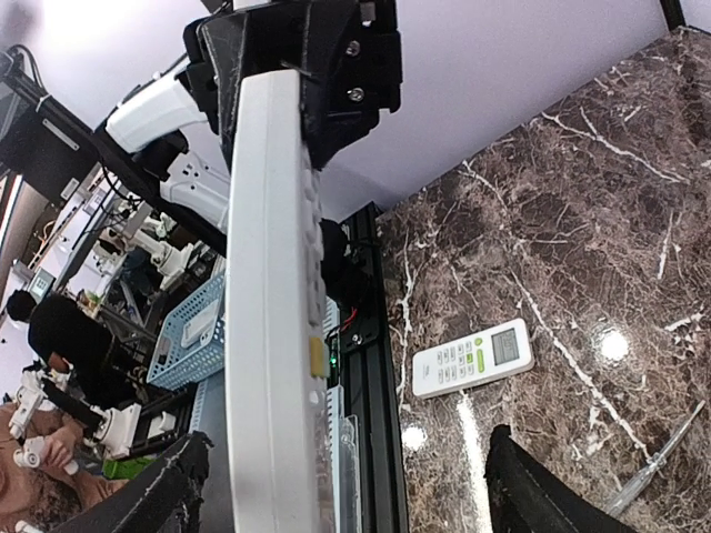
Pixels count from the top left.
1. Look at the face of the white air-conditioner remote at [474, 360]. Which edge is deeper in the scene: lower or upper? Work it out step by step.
Normal (right, down, forward): [-0.62, -0.54, -0.57]
Result: The upper edge.
